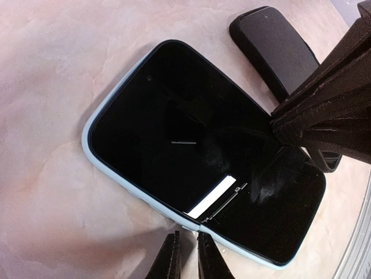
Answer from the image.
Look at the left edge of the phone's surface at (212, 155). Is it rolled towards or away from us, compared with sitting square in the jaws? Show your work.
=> Normal (right, down, forward): [0.33, -0.15, -0.93]
Line between the fingertips: [1.00, -0.02, -0.01]
Result: towards
